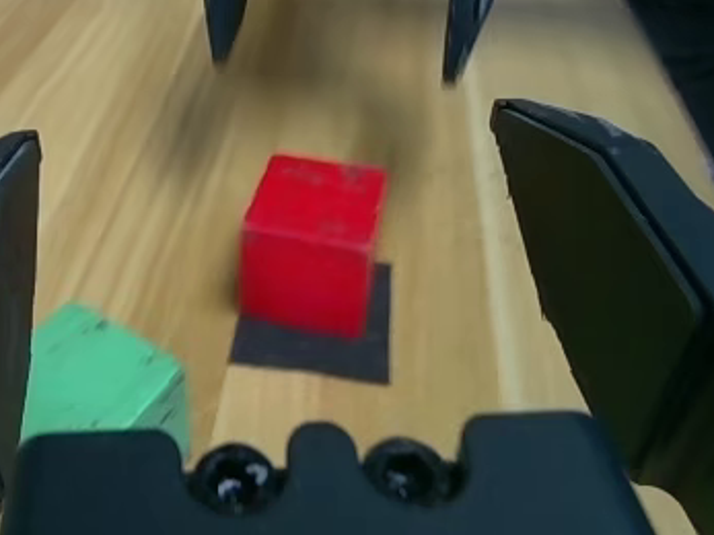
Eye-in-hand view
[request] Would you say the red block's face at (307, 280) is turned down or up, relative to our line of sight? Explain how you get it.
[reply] Normal (right, down, forward): (-0.13, 0.69, -0.72)
Result: Down
